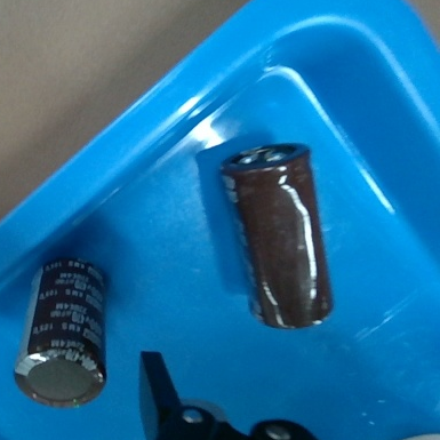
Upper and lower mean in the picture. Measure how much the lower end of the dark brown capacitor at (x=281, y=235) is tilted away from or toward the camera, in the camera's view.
25 degrees away.

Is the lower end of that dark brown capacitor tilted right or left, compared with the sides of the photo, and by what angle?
9 degrees right.

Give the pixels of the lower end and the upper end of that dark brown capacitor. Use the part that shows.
(x=295, y=327) and (x=267, y=146)

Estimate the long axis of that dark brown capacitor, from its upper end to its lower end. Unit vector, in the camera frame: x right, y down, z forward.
[0.17, 0.92, 0.36]

